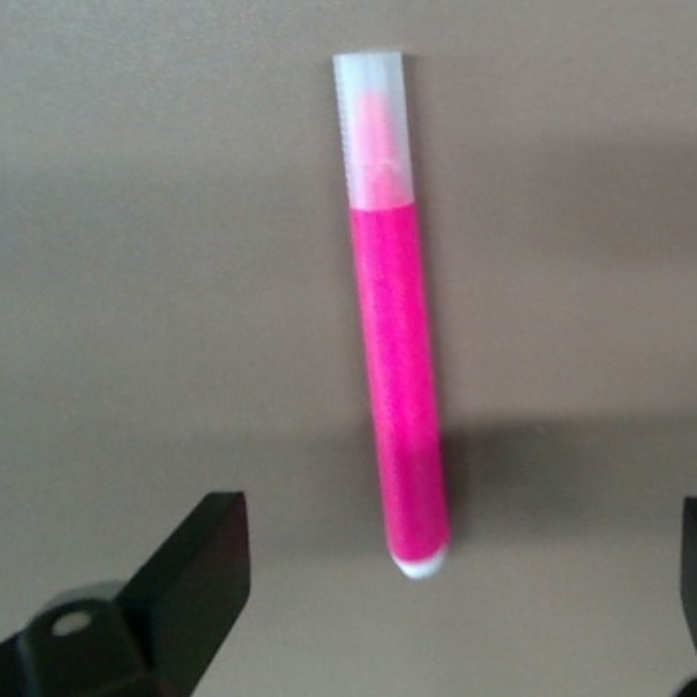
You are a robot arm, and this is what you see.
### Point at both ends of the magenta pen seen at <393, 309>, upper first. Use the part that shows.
<365, 52> and <423, 577>

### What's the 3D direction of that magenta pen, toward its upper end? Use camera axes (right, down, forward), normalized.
(-0.13, -0.94, -0.31)

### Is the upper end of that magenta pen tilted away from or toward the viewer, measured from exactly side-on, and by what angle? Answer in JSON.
{"direction": "toward", "degrees": 17}

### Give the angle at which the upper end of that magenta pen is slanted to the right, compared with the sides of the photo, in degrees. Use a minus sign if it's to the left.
-6

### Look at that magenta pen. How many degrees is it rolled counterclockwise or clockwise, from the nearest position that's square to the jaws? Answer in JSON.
{"direction": "CCW", "degrees": 3}

